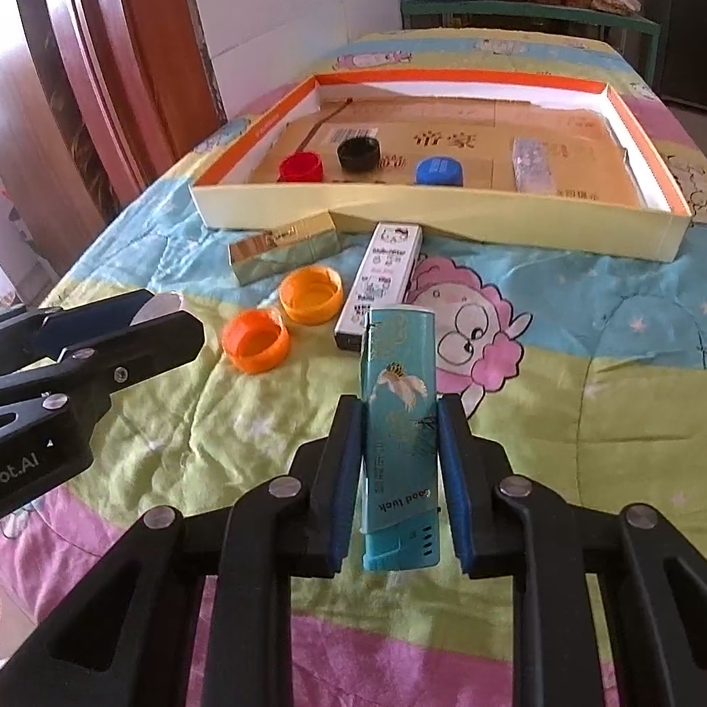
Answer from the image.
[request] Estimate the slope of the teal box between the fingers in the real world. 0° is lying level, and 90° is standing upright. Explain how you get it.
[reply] Ends: lower x=402, y=571; upper x=401, y=305
Axis, upper to lower (right, down, forward): [-0.04, 0.95, -0.31]
Up: [-0.18, -0.58, -0.79]
Result: 17 degrees
